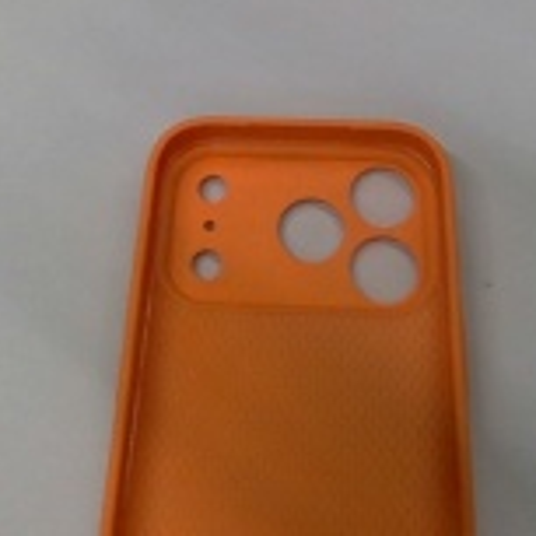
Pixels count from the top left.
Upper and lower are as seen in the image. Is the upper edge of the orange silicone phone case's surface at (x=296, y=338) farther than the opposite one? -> yes
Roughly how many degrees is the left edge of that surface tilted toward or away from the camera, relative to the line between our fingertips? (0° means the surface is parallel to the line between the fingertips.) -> away from the camera by 3 deg
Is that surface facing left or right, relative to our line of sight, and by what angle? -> left by 1 deg
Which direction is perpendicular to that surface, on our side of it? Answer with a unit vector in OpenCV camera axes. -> (-0.05, -0.31, -0.95)
